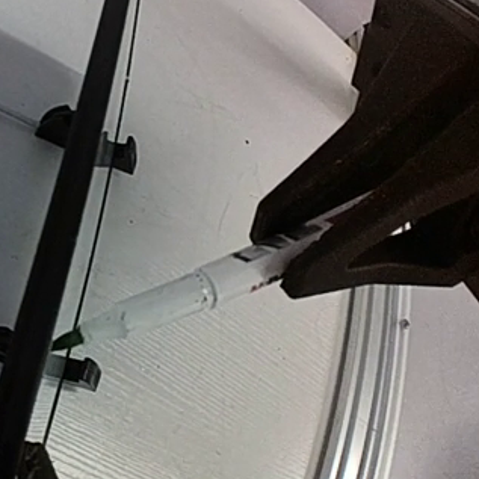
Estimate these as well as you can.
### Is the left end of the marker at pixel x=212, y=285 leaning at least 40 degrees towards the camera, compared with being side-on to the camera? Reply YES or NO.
NO

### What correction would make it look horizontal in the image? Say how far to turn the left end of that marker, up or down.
turn it up by 25 degrees

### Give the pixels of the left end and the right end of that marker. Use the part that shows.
x=54, y=354 and x=366, y=205

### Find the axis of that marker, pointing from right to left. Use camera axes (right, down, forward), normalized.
(-0.83, 0.38, -0.40)

